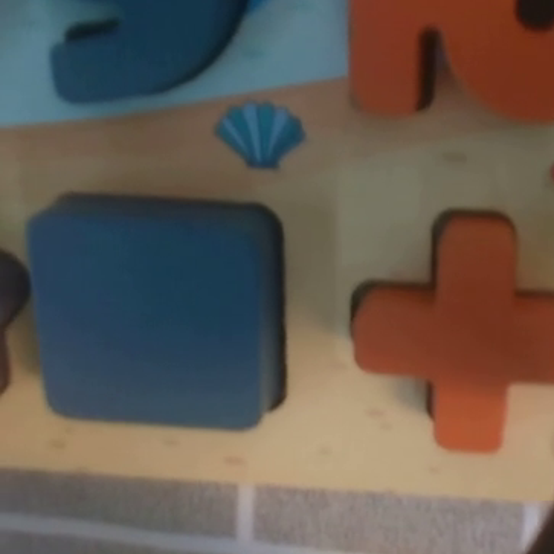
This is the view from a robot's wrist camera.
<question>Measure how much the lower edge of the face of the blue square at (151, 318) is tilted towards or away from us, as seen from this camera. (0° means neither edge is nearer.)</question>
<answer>24° away.</answer>
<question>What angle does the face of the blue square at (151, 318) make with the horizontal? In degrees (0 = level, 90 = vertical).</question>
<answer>3°.</answer>
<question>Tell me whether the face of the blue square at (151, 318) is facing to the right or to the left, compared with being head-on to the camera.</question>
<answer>Left.</answer>
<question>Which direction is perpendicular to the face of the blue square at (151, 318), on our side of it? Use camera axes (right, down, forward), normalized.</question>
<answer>(-0.24, 0.35, -0.91)</answer>
